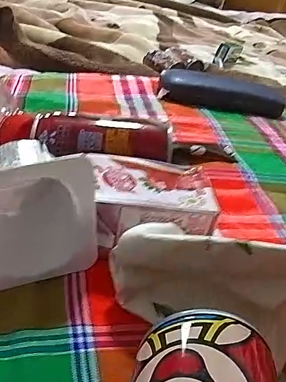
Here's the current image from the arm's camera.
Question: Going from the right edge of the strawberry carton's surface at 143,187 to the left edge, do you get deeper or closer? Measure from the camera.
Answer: Closer.

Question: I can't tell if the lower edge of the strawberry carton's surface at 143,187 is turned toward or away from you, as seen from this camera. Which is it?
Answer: Toward.

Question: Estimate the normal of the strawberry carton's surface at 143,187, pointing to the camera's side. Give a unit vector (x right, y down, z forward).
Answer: (0.24, -0.83, -0.49)

